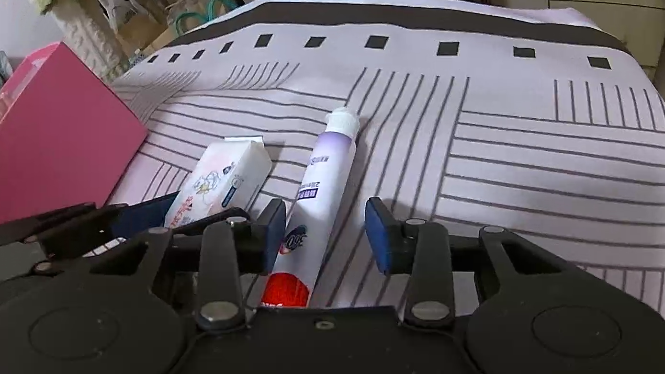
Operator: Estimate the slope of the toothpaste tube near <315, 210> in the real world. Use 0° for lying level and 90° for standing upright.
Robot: 2 degrees
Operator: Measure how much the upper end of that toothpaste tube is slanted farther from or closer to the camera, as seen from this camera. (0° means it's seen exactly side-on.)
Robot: Farther from the camera by 26 degrees
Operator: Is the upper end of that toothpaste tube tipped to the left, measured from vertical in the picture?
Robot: No
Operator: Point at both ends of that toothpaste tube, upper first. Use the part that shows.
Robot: <347, 108> and <282, 311>
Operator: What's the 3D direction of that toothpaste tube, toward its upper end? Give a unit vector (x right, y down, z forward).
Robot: (0.25, -0.84, 0.47)
